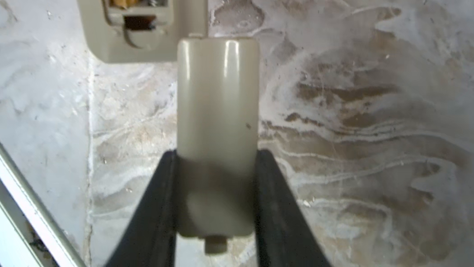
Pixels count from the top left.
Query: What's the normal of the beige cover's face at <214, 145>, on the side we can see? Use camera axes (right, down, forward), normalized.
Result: x=0.06, y=0.45, z=-0.89
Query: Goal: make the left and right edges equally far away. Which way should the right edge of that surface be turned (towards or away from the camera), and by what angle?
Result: 0 degrees.
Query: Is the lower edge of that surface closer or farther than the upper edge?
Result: Farther.
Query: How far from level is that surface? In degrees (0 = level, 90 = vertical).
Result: 15 degrees.
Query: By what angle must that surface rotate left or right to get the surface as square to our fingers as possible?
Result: Turn it 1 degree right.
